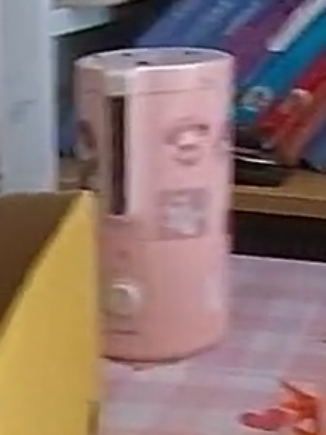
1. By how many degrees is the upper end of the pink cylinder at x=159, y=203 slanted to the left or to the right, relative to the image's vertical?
left by 2 degrees
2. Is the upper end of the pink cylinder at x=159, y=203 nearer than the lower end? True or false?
true
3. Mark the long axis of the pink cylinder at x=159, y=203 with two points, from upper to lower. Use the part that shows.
x=157, y=48 and x=166, y=360
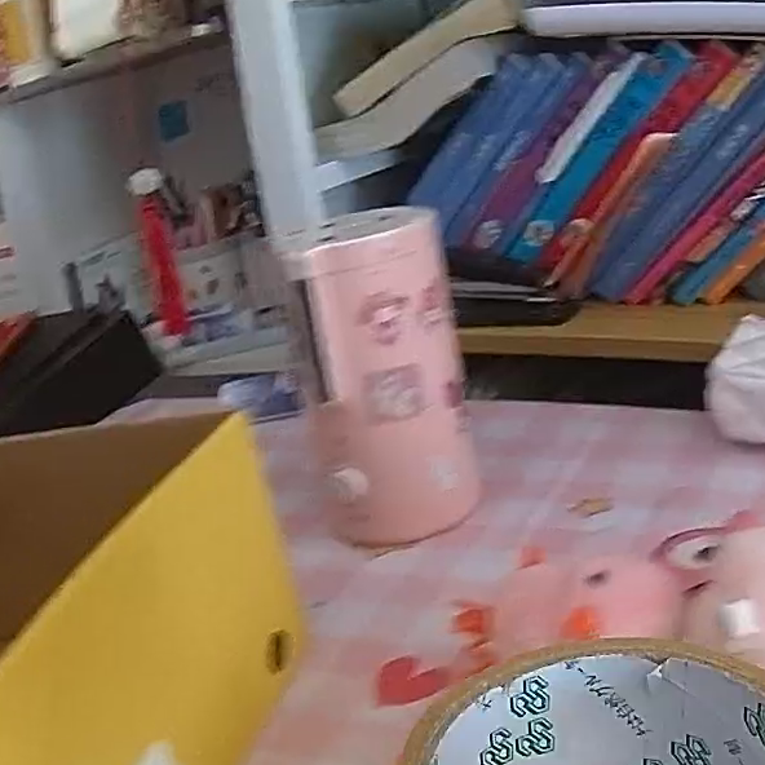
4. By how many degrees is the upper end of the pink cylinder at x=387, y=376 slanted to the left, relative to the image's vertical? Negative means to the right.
9
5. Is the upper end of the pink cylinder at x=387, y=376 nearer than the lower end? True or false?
true
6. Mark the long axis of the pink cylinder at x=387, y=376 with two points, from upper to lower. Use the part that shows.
x=364, y=211 and x=415, y=542
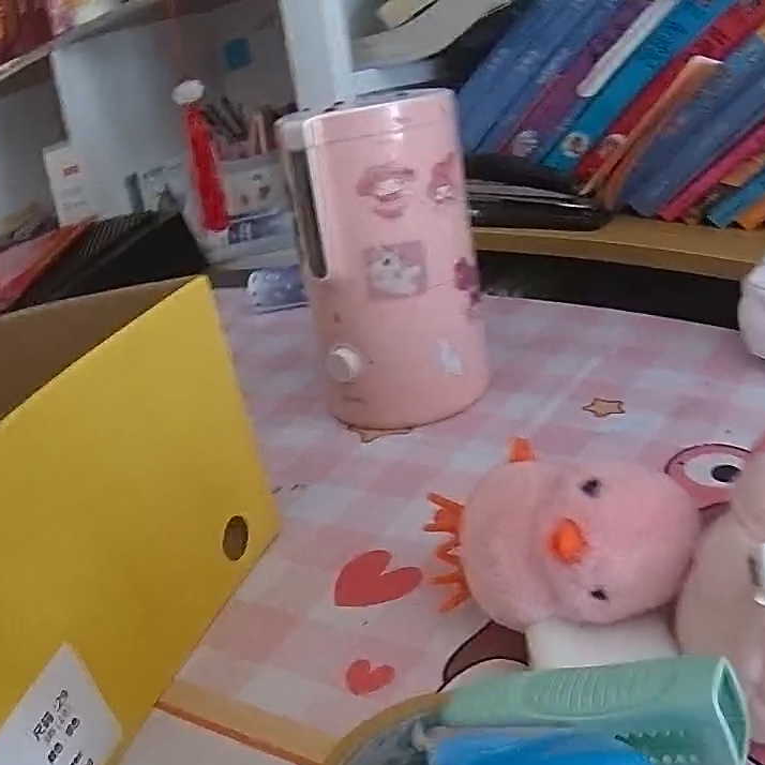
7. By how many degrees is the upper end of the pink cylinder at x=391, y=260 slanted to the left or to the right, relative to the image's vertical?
left by 8 degrees
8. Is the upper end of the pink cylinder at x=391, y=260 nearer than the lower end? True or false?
true
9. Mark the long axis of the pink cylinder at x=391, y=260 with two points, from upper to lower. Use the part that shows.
x=370, y=97 and x=414, y=425
